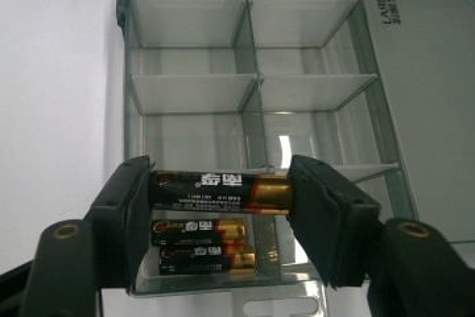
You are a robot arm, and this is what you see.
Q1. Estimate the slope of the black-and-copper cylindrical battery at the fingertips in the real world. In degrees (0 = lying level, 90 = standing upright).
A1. 4 degrees

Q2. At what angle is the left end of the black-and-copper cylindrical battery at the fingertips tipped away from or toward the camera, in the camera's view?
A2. toward by 4 degrees

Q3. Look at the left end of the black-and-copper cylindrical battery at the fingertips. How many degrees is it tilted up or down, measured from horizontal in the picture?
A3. up by 2 degrees

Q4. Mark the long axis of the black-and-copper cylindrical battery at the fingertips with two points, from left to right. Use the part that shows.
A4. (149, 191) and (292, 196)

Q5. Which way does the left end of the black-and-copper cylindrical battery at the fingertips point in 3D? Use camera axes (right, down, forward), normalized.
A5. [-0.99, -0.03, -0.13]

